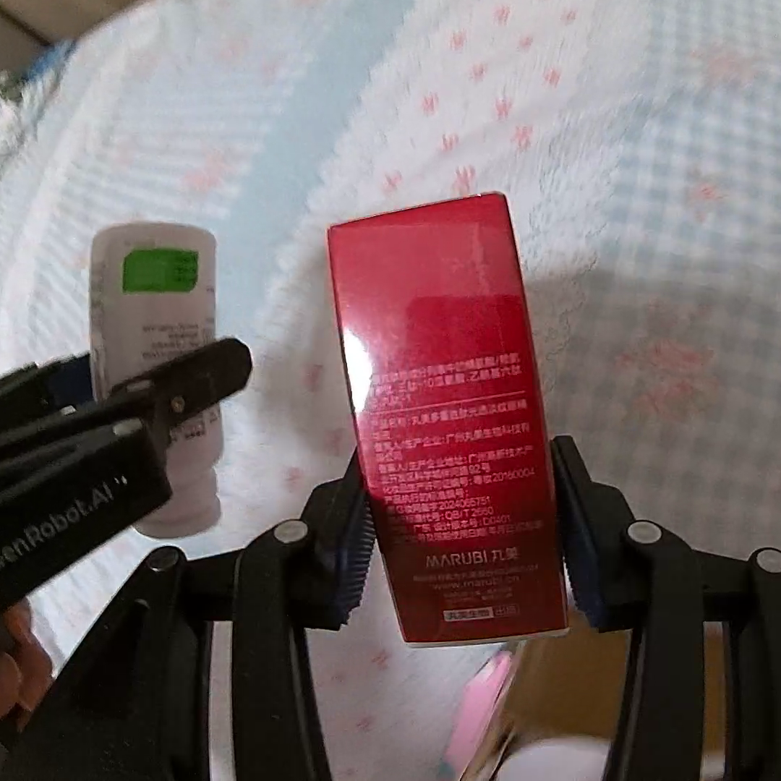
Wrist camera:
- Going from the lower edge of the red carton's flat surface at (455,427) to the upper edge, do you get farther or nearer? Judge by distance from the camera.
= Nearer
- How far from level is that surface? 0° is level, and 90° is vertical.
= 12 degrees
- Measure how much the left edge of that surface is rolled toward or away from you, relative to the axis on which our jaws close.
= Away from me by 6 degrees
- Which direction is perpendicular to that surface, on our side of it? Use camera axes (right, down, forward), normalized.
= x=-0.26, y=0.11, z=-0.96
